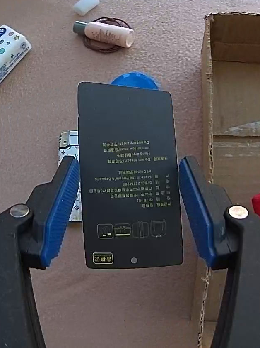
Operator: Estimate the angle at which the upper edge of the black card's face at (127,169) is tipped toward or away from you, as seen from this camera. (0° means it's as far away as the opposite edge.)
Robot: 1° away
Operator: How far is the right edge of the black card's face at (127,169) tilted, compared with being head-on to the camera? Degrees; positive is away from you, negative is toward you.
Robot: 1
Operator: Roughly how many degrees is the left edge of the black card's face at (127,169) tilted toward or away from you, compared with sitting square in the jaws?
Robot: 1° toward
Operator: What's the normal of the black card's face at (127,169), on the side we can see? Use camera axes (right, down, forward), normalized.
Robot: (0.03, 0.00, -1.00)
